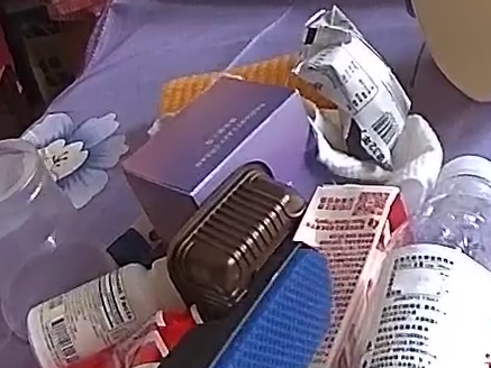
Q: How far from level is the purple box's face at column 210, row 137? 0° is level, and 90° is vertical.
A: 2°
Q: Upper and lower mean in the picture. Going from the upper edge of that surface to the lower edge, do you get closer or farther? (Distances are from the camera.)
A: closer
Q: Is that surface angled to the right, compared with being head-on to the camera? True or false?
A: false
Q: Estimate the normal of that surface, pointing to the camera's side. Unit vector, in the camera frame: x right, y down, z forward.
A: (-0.37, -0.74, -0.57)
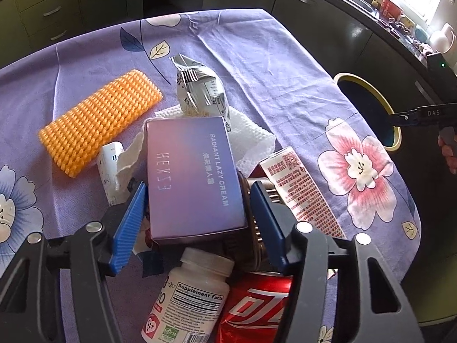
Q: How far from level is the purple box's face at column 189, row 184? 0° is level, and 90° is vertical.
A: 2°
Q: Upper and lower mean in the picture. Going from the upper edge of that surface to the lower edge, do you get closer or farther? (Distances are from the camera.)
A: closer
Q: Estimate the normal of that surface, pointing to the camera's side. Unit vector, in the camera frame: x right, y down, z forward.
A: (0.19, -0.37, -0.91)
